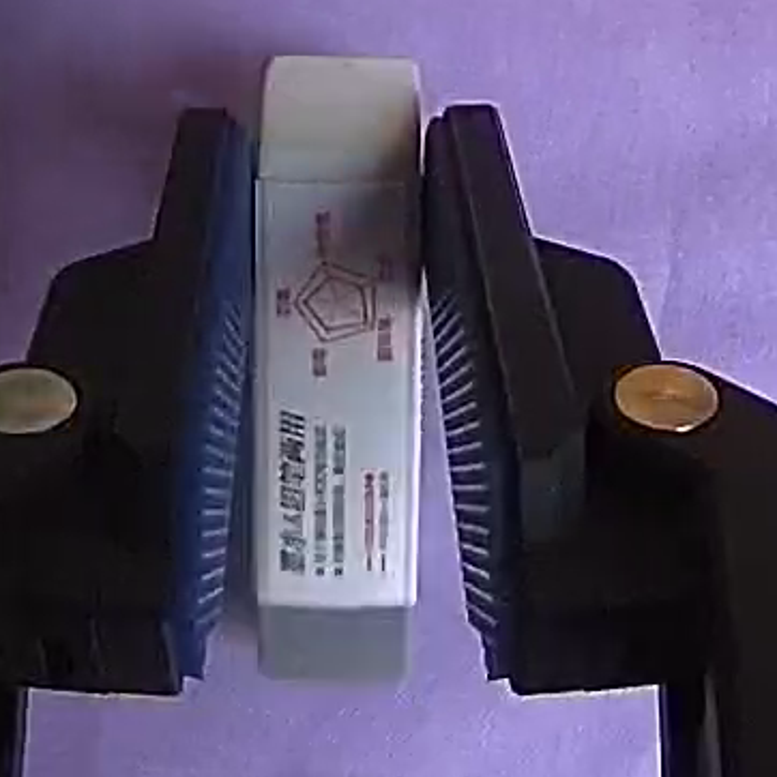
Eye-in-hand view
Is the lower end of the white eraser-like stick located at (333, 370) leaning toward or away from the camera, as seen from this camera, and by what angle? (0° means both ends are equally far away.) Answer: Away by 1 degree
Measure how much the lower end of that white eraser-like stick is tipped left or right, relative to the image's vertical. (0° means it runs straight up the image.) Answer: Left by 2 degrees
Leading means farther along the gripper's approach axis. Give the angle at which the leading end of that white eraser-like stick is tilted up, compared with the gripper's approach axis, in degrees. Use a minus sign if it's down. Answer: 52
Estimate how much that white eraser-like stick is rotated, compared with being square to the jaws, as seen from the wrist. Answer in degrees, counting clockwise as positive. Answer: 2
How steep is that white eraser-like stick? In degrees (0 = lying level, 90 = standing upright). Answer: 4 degrees
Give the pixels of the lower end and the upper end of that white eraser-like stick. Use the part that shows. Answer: (324, 678) and (341, 58)
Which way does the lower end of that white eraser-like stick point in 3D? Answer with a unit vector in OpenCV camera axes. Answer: [-0.02, 1.00, 0.04]
